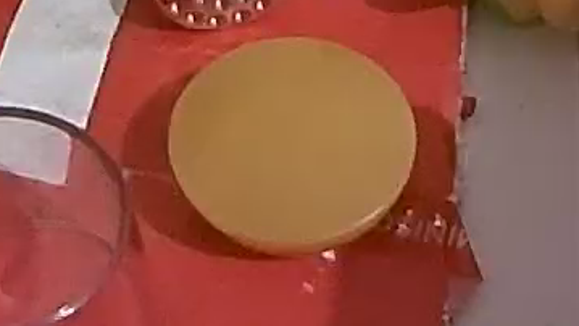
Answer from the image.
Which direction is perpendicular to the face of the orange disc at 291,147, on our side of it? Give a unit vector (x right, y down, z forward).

[-0.03, -0.41, -0.91]

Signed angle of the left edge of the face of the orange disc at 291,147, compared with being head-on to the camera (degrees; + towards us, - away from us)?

-2

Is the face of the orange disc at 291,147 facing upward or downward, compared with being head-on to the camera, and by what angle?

25° up

